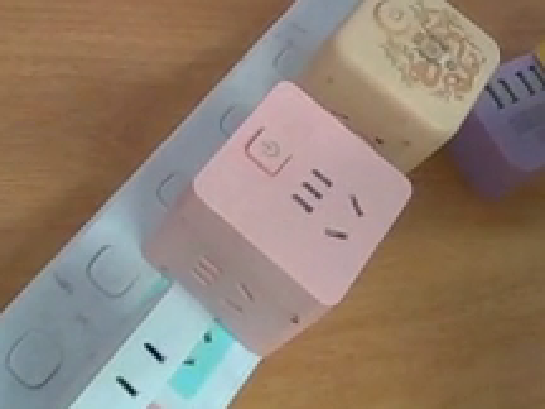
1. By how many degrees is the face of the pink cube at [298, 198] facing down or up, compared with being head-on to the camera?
25° up
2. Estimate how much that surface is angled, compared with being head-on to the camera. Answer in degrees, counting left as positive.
-26
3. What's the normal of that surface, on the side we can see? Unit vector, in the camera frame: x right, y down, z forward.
(0.38, -0.38, -0.84)
